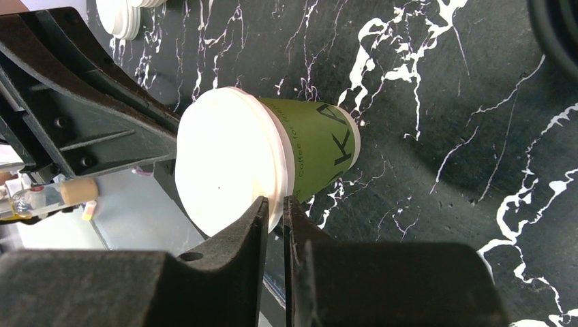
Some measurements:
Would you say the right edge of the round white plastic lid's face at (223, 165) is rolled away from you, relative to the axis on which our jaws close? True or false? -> False.
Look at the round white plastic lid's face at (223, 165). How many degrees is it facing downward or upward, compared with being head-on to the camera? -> 10° down.
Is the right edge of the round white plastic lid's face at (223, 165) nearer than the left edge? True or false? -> True.
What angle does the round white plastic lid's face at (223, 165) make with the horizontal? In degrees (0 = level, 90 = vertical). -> 11°.
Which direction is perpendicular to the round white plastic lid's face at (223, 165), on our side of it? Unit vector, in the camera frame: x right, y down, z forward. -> [-0.52, 0.11, -0.84]
